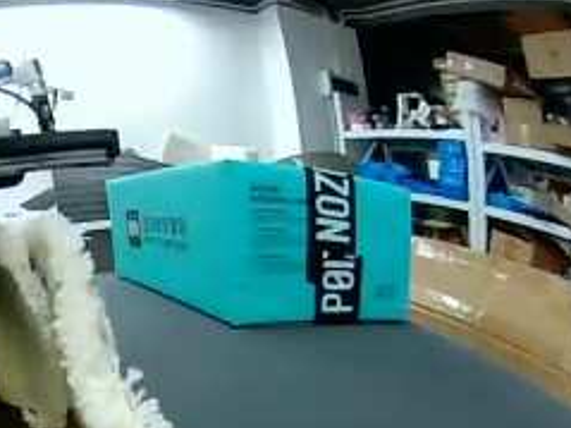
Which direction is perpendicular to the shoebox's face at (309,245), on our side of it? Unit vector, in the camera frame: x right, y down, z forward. (0.58, 0.05, -0.81)
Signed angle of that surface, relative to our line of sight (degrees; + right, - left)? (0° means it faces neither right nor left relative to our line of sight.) 38
